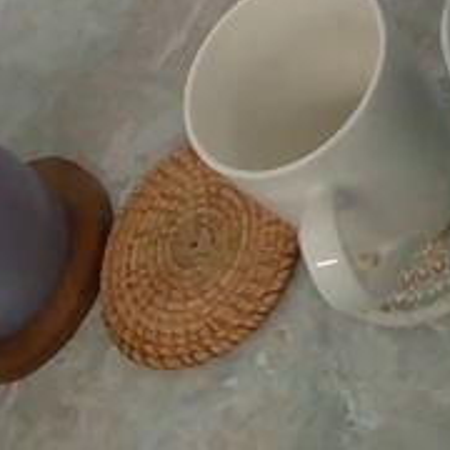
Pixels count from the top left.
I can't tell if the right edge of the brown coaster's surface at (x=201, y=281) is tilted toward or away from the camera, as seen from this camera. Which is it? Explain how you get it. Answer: Normal (right, down, forward): x=-0.54, y=-0.40, z=-0.74
Result: toward
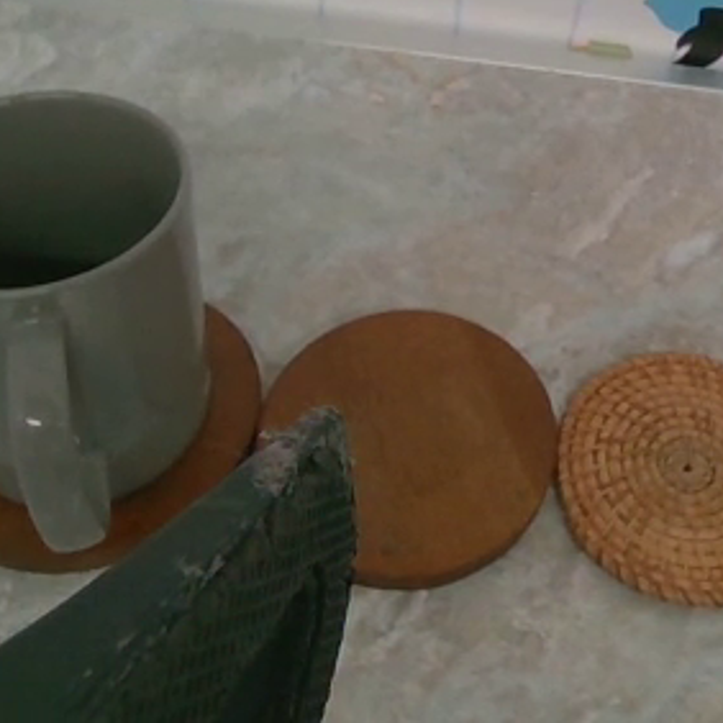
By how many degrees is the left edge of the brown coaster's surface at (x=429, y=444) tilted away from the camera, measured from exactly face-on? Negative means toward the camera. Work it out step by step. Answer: Normal (right, down, forward): x=0.01, y=-0.57, z=-0.82
Result: -4
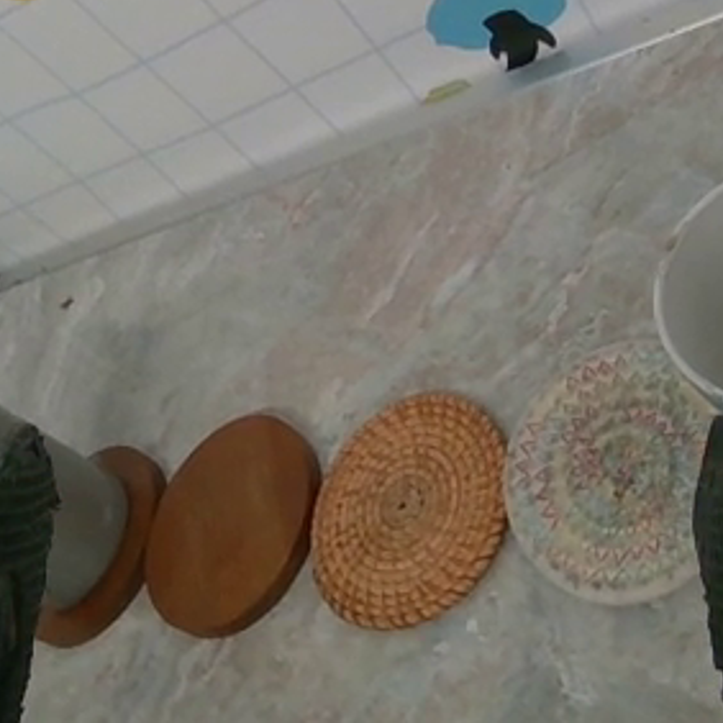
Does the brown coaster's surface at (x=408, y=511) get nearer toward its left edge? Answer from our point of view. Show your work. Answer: Normal (right, down, forward): x=-0.59, y=-0.47, z=-0.66
Result: nope
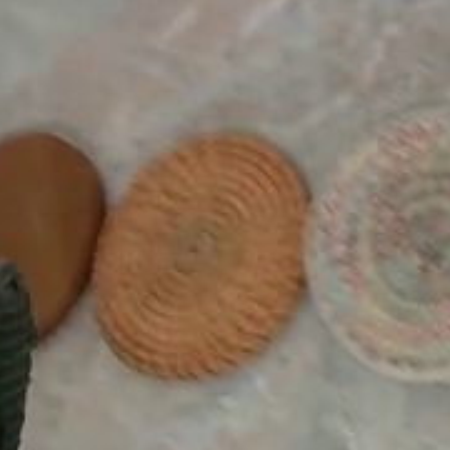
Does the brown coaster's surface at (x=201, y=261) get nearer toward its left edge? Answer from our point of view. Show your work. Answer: Normal (right, down, forward): x=-0.48, y=-0.33, z=-0.81
Result: nope
